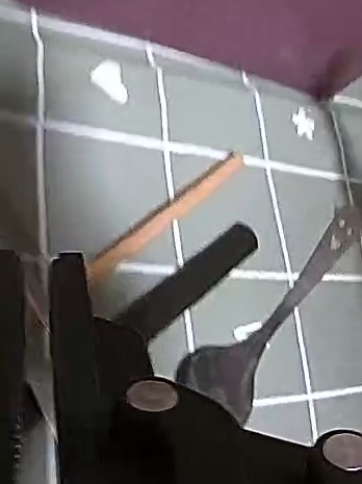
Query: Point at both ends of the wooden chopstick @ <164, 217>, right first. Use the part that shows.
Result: <241, 155> and <86, 278>
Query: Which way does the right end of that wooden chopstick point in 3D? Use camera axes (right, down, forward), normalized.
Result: [0.59, -0.50, 0.64]
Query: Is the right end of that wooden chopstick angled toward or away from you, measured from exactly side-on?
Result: Away from me
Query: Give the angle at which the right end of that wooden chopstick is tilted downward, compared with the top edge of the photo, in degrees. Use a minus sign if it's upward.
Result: -38
